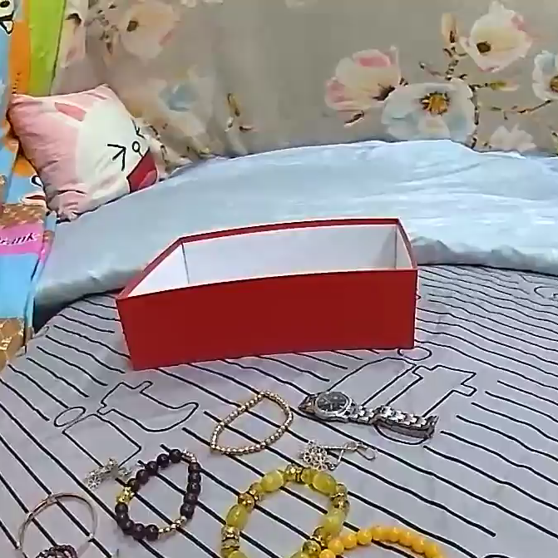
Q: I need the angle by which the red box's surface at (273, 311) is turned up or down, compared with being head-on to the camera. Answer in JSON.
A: {"direction": "down", "degrees": 24}
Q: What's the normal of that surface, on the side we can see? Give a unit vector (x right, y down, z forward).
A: x=-0.11, y=0.34, z=-0.93
